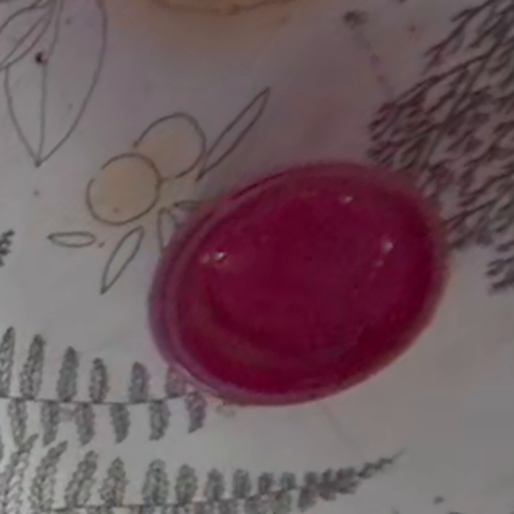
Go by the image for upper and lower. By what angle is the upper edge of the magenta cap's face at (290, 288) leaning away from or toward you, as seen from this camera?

4 degrees toward.

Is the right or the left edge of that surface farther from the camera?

Right.

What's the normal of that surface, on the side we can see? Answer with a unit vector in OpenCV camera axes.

x=0.15, y=0.04, z=-0.99

